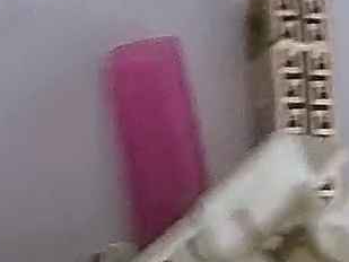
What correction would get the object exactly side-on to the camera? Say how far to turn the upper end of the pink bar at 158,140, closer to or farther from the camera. turn it closer to the camera by 4°
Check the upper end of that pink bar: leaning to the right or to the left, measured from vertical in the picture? left
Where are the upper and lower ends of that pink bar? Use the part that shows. 140,40 and 170,241
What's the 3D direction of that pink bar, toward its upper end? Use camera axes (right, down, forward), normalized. x=-0.19, y=-0.98, z=0.07
